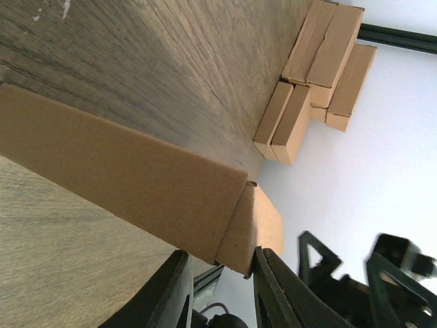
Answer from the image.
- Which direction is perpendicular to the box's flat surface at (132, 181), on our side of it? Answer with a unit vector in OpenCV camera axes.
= [-0.25, -0.25, -0.93]
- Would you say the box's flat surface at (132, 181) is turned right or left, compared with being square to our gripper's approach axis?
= Left.
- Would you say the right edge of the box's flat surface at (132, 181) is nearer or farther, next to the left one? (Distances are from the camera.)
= Nearer.
